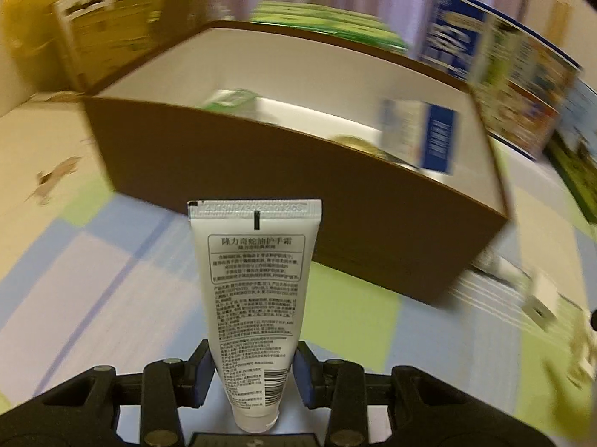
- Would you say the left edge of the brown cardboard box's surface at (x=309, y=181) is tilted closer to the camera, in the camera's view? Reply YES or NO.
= NO
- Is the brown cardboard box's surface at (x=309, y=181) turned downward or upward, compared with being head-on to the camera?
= downward
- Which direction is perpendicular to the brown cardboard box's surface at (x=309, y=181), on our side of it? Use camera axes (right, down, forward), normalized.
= [-0.32, 0.69, -0.65]
